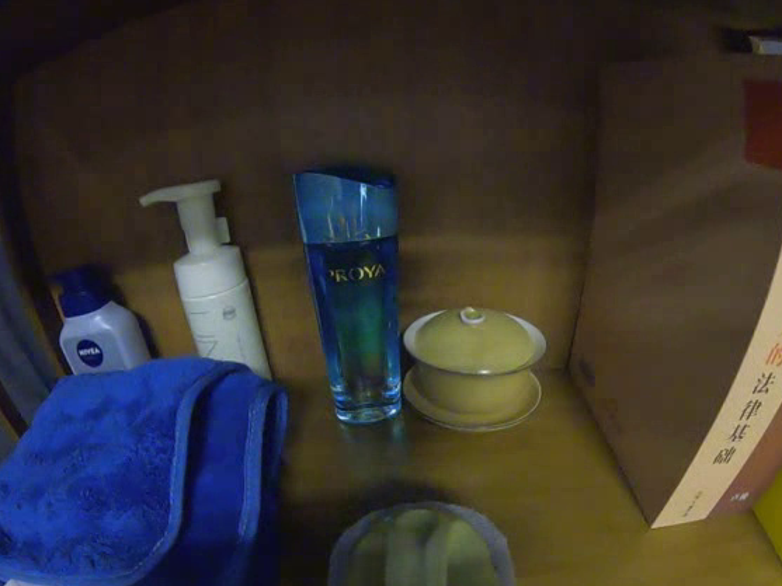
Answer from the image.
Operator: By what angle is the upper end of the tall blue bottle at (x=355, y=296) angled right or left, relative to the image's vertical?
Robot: 4° left.
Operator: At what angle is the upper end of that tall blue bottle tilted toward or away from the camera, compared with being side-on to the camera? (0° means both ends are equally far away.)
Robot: 23° toward the camera.
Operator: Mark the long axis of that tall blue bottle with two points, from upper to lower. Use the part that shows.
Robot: (x=347, y=168) and (x=366, y=425)
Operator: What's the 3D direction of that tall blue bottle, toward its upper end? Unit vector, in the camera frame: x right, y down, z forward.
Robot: [-0.03, -0.94, -0.35]
